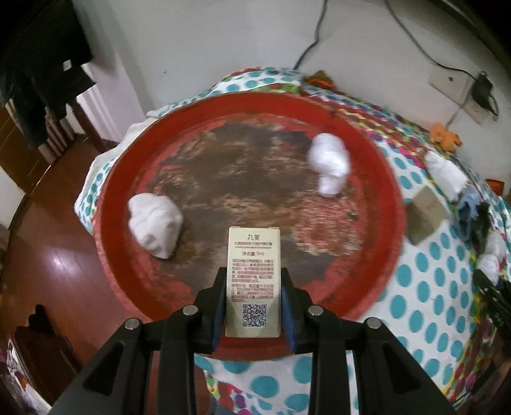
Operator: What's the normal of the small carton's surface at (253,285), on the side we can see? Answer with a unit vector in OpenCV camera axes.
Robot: x=0.05, y=-0.42, z=-0.91
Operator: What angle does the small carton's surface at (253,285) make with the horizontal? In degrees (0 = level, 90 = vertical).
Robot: 8°
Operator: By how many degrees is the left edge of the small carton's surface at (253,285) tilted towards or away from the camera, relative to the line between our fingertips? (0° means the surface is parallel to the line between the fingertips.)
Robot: Towards by 1°
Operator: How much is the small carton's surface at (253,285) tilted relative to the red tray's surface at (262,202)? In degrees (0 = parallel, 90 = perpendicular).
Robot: 8°
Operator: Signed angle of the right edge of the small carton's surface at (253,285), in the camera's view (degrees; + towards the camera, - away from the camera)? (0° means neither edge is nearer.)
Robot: -2
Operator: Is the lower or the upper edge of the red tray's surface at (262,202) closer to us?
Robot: Lower
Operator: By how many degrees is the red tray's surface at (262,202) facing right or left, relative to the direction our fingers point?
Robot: Left by 4°
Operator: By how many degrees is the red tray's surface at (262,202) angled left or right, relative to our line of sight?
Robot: 0°
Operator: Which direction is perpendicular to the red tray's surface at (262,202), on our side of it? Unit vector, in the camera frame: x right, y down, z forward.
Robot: x=-0.02, y=-0.53, z=-0.85
